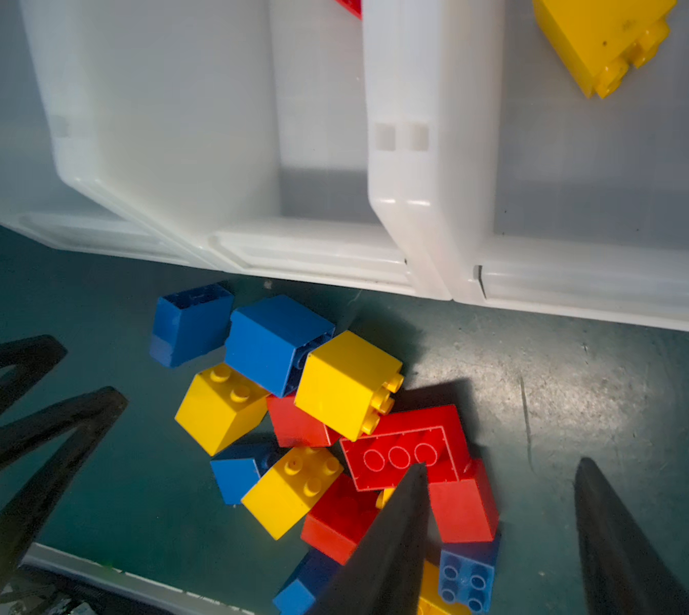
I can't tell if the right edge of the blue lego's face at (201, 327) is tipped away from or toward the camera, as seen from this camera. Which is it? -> Away from the camera
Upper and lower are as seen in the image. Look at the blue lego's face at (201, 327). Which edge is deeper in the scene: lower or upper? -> The lower edge
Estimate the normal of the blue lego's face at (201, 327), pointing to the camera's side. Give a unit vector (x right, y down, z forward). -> x=0.69, y=0.50, z=-0.52
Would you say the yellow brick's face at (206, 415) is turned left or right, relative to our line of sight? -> Left
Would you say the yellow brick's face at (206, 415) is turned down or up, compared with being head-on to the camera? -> Down
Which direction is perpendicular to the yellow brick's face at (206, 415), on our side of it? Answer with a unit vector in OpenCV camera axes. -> x=-0.58, y=0.24, z=-0.78
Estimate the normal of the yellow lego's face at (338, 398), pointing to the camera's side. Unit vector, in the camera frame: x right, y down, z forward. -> x=-0.56, y=0.23, z=-0.80
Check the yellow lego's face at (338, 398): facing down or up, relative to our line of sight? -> Down
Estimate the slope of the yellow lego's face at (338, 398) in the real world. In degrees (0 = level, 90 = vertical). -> 2°
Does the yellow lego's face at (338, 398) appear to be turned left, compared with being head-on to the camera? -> Yes
